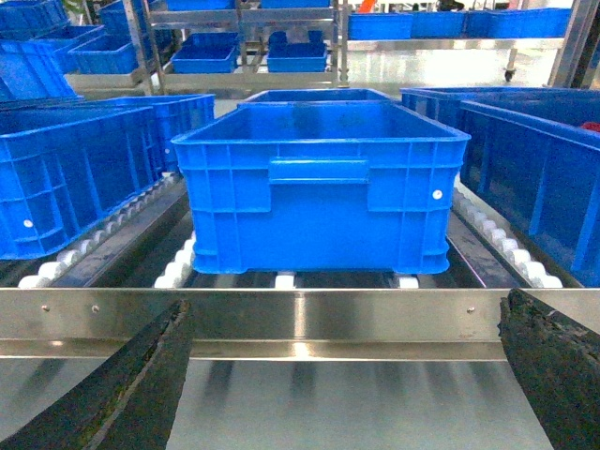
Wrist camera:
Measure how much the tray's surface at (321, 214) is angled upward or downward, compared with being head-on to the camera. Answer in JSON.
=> {"direction": "down", "degrees": 24}
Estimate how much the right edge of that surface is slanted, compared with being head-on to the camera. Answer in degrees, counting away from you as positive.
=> 0
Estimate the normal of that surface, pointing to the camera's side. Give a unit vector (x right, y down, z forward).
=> [-0.06, 0.44, -0.90]
